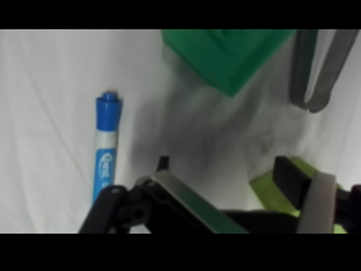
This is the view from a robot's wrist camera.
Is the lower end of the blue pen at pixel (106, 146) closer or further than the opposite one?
further
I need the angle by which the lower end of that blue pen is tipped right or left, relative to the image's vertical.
4 degrees left
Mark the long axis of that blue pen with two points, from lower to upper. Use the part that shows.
(102, 201) and (109, 92)
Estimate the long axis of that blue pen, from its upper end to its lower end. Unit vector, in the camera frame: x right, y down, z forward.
x=-0.16, y=0.95, z=0.28
